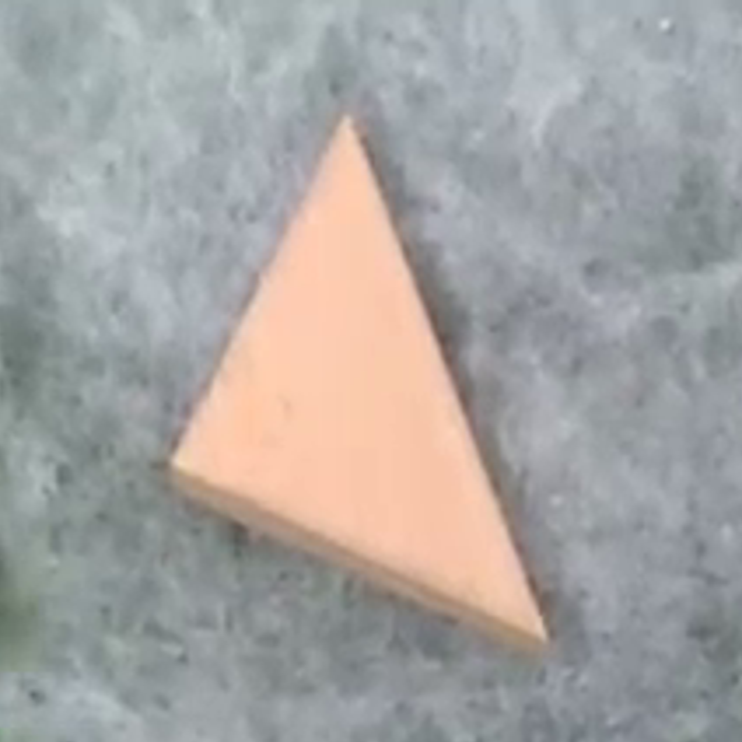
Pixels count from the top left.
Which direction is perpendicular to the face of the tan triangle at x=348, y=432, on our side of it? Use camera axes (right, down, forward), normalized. x=0.11, y=-0.26, z=-0.96
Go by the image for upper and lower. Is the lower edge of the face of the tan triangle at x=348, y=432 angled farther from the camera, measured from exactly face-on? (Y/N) N
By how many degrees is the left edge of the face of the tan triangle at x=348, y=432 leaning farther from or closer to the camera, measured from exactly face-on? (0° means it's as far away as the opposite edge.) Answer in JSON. {"direction": "closer", "degrees": 6}
